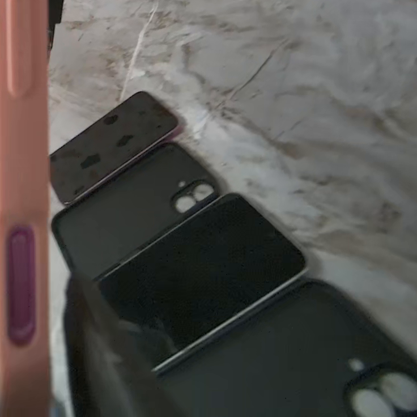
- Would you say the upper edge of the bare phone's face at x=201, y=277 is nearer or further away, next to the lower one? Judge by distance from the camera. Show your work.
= Normal (right, down, forward): (-0.17, -0.47, -0.87)
Result: Further away
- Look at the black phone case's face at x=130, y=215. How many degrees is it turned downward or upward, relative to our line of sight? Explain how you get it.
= Normal (right, down, forward): (-0.14, -0.49, -0.86)
Result: Up by 29 deg
